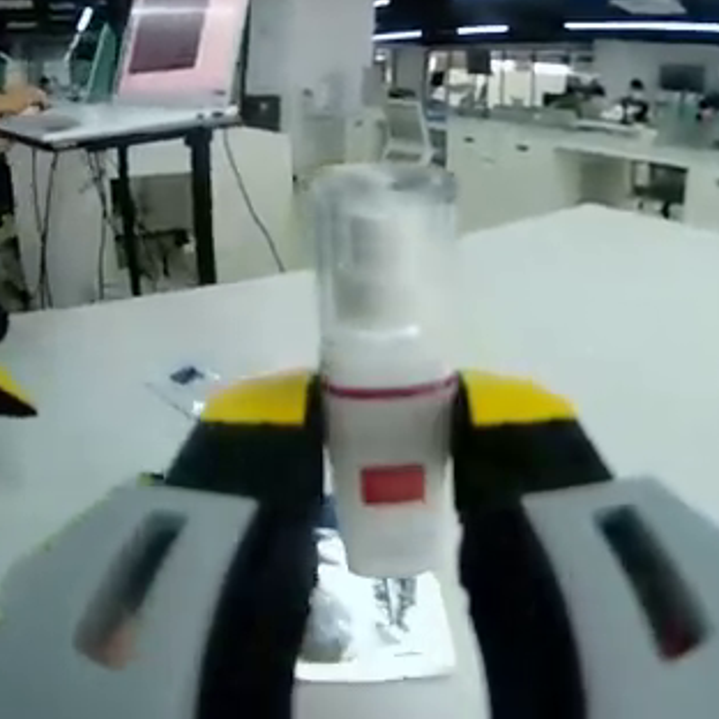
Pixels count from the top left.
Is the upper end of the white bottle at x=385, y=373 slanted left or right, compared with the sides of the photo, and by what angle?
Left by 2 degrees.

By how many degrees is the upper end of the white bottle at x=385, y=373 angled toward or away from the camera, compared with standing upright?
Toward the camera by 1 degree.

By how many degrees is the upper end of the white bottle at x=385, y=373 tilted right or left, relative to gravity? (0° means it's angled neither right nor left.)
Left by 4 degrees.

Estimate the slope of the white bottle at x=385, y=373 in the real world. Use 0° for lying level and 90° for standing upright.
86 degrees.

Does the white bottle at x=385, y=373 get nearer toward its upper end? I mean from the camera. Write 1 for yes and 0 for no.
1

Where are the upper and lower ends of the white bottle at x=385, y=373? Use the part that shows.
x=379, y=166 and x=392, y=577

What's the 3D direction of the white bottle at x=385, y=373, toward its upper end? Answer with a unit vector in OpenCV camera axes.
x=-0.04, y=-0.85, z=-0.53

